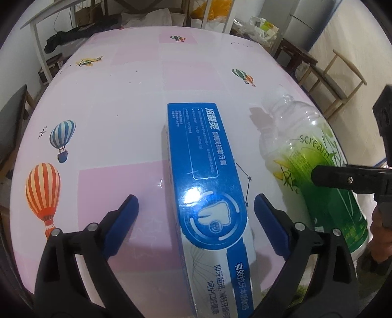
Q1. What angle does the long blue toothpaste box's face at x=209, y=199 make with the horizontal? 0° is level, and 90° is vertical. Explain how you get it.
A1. Normal (right, down, forward): (0.13, -0.45, -0.88)
Up: (0.16, -0.45, -0.88)
Result: 2 degrees

